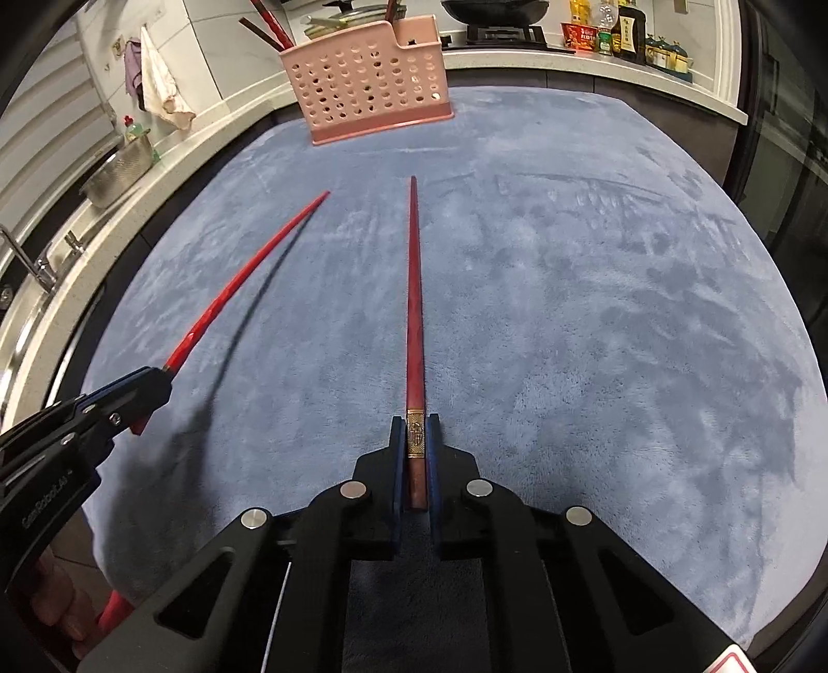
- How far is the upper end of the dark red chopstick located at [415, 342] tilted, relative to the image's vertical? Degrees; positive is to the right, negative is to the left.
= 0
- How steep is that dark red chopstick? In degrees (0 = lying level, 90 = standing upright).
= 2 degrees
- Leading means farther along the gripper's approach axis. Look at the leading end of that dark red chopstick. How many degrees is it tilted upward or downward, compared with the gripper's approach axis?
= Up by 41 degrees
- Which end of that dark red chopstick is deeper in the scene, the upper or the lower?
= Upper
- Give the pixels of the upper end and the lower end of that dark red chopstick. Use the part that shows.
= [413, 176] and [416, 509]
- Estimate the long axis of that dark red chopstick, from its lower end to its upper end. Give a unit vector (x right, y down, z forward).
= x=-0.01, y=-0.81, z=0.59
